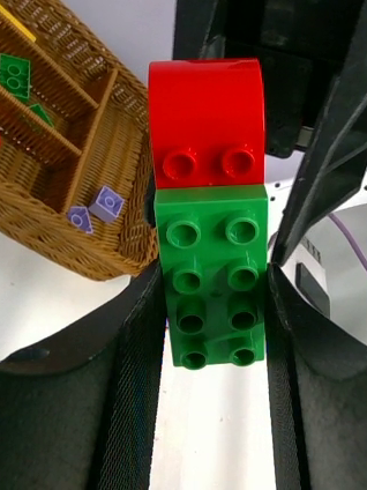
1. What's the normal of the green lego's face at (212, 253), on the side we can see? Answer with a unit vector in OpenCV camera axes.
(-0.04, 0.53, -0.85)
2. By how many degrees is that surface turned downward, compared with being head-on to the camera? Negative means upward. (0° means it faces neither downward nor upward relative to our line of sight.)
33
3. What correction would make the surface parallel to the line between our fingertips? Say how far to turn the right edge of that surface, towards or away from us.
turn it towards us by 4 deg
